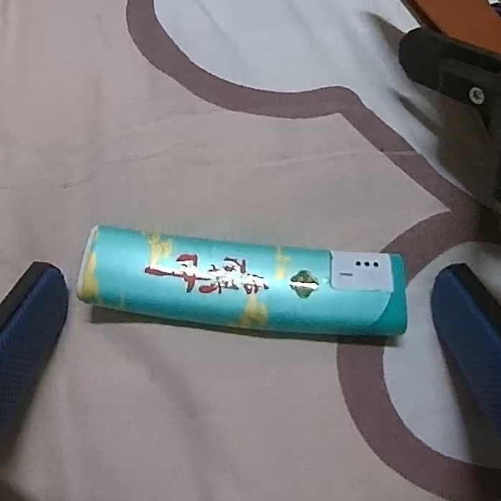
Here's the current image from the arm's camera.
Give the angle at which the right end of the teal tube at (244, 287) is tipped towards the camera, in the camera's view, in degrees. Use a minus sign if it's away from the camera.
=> -4
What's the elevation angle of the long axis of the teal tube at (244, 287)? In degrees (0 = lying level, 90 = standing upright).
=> 1 degree.
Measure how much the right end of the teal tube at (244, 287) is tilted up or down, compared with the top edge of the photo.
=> 8 degrees down.
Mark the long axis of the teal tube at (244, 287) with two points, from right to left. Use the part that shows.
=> (408, 302) and (80, 258)
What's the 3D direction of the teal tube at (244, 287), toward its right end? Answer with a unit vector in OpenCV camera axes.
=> [0.99, 0.14, 0.06]
